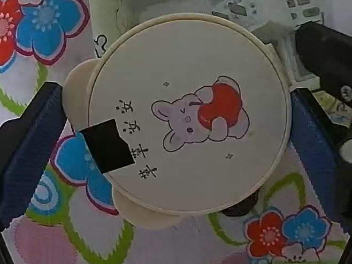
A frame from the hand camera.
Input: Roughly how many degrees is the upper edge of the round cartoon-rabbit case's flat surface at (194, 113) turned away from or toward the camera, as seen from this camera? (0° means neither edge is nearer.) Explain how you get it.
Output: Normal (right, down, forward): (-0.01, 0.13, -0.99)
Result: 5 degrees toward
